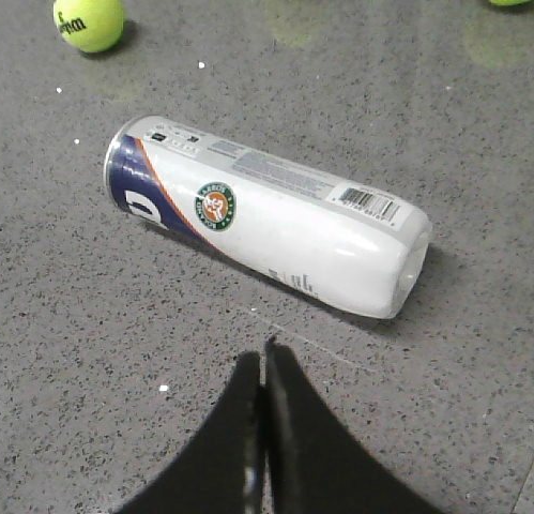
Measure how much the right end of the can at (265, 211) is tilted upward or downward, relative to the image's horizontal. 23° downward
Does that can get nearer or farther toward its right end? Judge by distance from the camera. nearer
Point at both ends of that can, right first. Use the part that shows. (418, 276) and (109, 145)
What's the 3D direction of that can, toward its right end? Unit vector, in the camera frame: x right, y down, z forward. (0.82, 0.39, -0.42)
